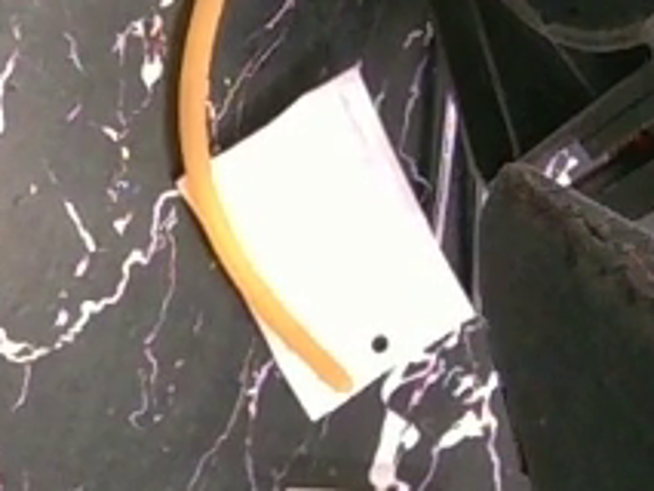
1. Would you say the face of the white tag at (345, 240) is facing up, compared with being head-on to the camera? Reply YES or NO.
NO
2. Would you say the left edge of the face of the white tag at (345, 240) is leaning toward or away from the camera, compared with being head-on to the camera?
Toward.
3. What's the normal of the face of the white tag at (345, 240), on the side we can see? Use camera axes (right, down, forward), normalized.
[0.56, 0.38, -0.73]
